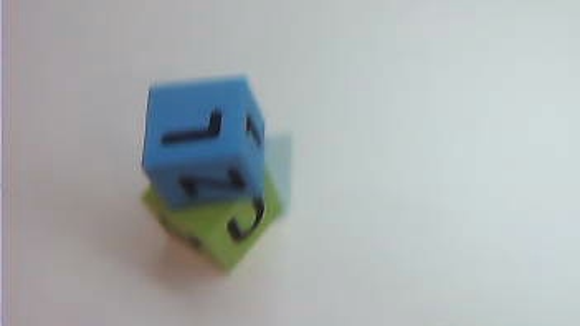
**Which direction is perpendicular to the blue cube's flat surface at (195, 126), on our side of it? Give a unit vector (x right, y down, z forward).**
(-0.21, -0.46, -0.86)

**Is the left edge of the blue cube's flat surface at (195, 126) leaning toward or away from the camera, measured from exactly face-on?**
Away.

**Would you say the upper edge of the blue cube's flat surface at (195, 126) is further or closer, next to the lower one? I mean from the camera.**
Further.

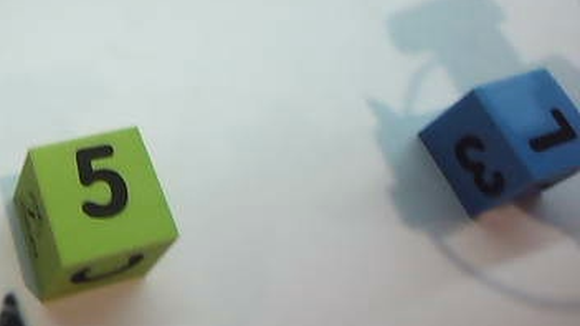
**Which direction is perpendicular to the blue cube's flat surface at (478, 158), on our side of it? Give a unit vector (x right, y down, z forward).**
(-0.81, 0.27, -0.52)

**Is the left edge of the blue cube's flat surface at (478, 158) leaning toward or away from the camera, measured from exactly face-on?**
Away.

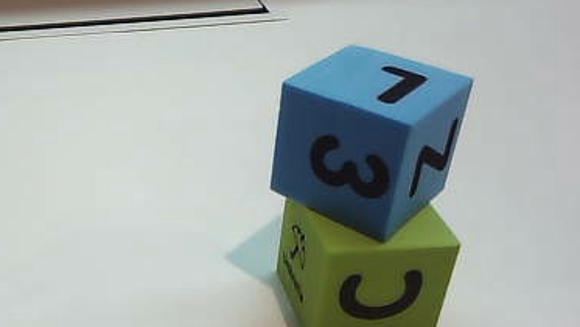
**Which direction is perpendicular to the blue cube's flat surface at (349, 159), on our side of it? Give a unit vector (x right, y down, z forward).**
(-0.52, 0.38, -0.76)

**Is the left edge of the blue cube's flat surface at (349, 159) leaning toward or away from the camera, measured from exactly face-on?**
Away.

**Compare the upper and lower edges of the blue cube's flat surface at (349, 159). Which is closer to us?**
Upper.

